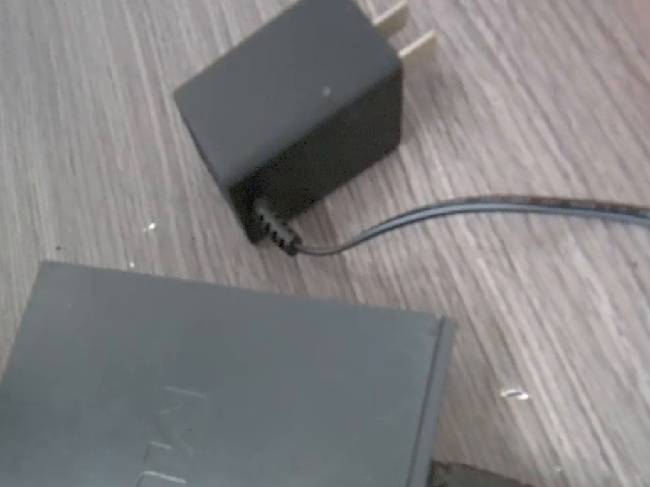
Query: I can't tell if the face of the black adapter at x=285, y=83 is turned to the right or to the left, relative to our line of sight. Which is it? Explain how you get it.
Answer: Normal (right, down, forward): [-0.14, -0.51, -0.85]
Result: left
